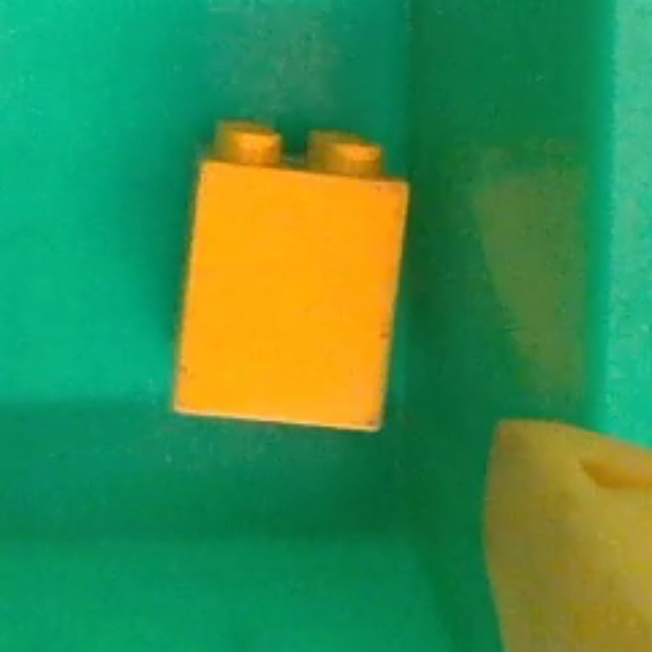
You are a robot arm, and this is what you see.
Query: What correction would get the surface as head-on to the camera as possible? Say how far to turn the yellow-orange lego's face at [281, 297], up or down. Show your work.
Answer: Normal (right, down, forward): [0.17, 0.31, -0.94]
Result: Turn it up by 17°
